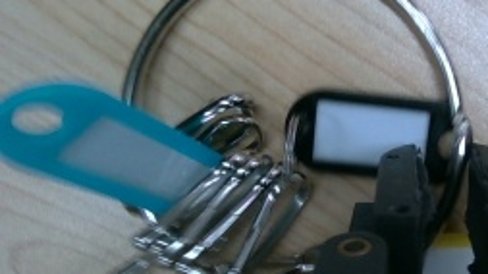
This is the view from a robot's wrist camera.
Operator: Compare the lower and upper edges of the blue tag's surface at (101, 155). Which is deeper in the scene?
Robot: lower
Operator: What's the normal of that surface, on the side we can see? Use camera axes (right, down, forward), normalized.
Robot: (0.14, 0.57, -0.81)
